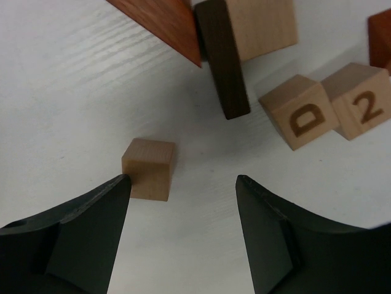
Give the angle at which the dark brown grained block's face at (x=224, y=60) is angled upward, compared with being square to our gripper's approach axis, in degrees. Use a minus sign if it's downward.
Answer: 24
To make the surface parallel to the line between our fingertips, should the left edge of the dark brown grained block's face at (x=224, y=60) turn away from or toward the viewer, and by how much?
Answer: 0°.
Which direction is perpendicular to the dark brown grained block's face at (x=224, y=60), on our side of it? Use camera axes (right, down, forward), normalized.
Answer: [0.01, 0.42, -0.91]
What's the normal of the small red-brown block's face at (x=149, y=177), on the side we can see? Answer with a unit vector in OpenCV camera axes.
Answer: [0.01, 0.42, -0.91]
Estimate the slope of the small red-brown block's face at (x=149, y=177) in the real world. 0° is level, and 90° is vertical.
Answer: 1°.
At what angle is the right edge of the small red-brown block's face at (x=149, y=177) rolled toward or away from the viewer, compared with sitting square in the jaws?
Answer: 0°.
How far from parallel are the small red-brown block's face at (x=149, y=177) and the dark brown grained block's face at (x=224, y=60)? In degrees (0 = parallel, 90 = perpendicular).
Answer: 0°.
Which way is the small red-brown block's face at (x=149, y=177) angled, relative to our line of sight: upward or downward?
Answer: Down.
